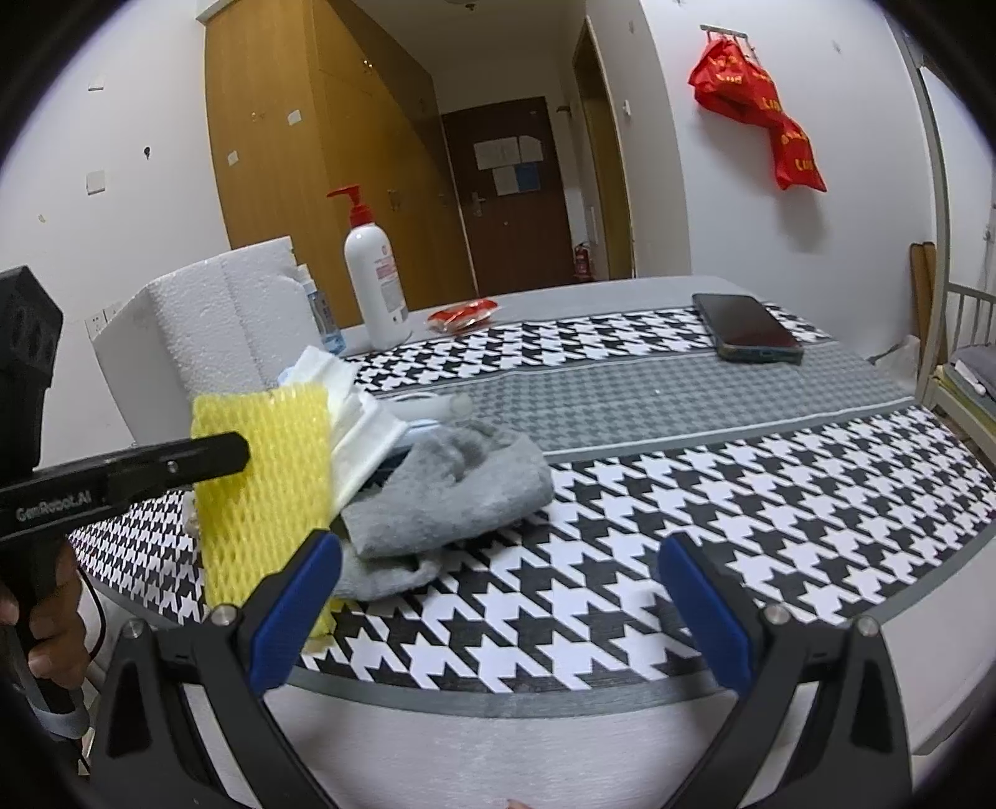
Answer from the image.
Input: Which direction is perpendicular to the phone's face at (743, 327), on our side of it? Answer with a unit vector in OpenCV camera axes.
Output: x=-0.20, y=-0.86, z=-0.48
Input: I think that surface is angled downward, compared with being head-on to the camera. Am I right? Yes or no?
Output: no
